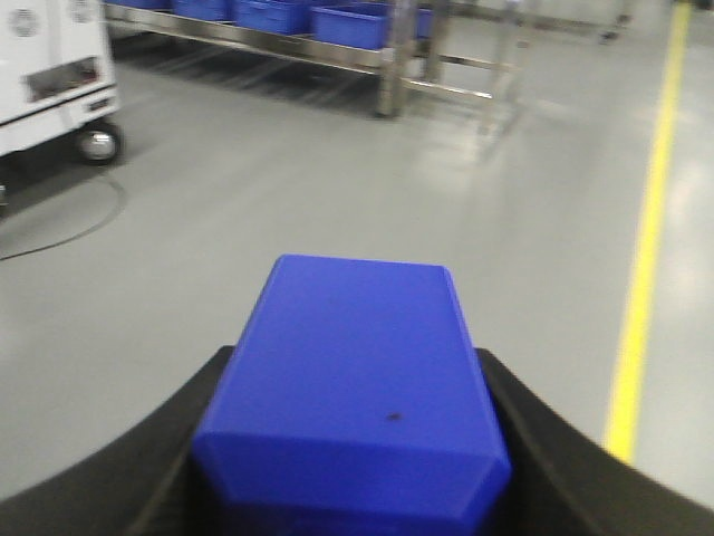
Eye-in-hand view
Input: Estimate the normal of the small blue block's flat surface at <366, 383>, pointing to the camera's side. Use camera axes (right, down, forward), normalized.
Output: x=0.03, y=-0.90, z=-0.43
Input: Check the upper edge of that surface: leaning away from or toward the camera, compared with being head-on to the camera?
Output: Away.
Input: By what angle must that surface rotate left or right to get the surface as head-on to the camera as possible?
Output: Turn it 4° left.
